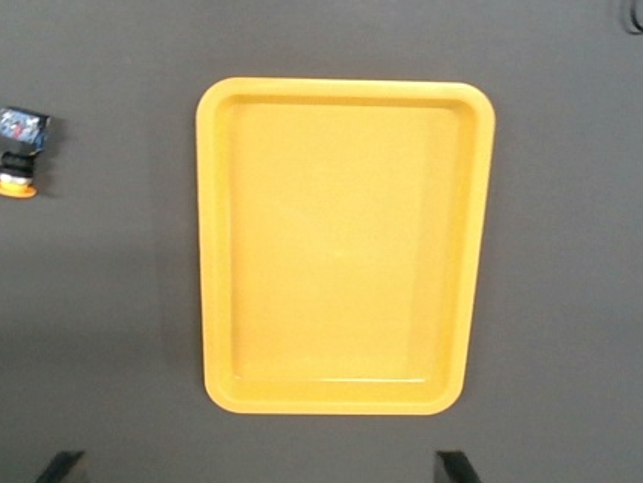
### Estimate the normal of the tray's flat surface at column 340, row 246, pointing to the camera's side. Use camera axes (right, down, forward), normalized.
(0.06, 0.27, -0.96)

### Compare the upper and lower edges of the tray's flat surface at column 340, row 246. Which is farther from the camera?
The lower edge

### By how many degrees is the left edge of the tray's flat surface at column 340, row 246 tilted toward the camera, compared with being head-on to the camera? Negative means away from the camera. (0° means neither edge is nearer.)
5

